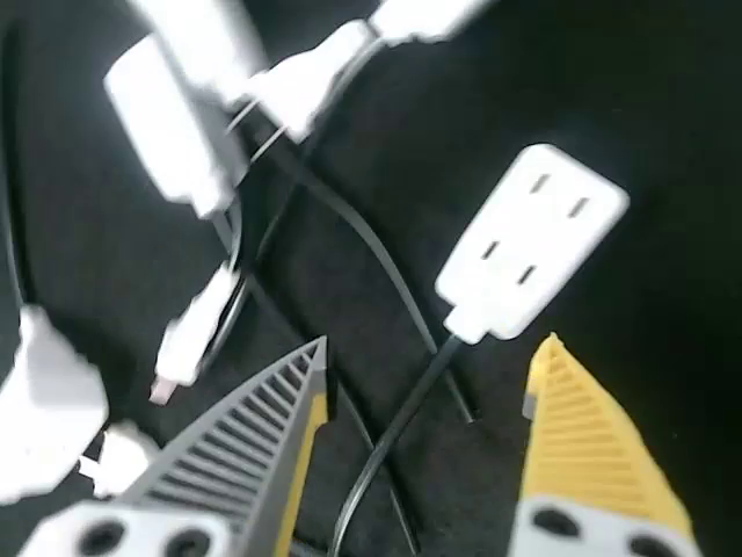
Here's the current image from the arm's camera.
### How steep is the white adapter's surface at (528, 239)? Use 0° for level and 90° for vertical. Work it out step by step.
Normal (right, down, forward): [-0.36, 0.04, -0.93]
Up: [-0.30, -0.01, -0.95]
Result: 4°

